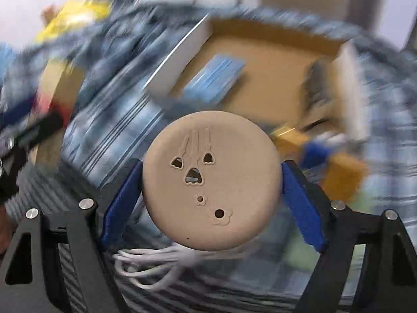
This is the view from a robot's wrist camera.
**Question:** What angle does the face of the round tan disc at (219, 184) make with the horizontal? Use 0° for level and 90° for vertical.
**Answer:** 14°.

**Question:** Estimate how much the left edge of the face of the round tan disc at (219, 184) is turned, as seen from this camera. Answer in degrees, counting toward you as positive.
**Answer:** -1

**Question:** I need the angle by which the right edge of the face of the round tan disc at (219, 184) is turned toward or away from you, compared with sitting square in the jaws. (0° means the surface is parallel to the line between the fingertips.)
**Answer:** Toward by 3°.

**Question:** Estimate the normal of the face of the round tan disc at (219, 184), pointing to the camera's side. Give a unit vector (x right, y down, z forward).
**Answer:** [-0.06, -0.23, -0.97]

